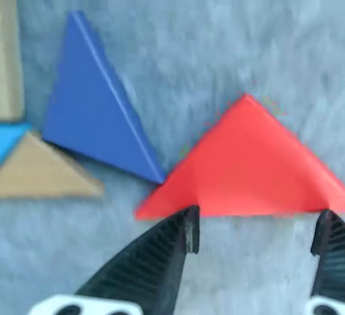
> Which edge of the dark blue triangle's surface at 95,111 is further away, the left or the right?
the left edge
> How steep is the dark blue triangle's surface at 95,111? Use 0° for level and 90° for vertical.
2°
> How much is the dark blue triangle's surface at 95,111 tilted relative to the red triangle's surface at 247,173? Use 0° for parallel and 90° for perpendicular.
3°
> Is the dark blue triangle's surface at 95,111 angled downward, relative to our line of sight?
yes
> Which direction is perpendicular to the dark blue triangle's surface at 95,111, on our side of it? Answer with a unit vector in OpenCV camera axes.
[-0.16, 0.31, -0.94]
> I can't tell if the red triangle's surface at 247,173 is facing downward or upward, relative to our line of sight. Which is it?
downward
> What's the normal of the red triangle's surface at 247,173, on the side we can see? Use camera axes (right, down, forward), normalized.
[-0.16, 0.36, -0.92]
